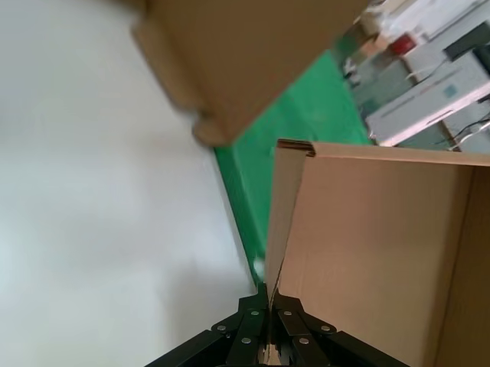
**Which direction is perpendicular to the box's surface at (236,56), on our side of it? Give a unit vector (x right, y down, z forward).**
[-0.64, 0.23, -0.73]

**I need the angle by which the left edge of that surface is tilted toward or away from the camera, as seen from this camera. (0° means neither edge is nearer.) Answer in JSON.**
{"direction": "away", "degrees": 42}

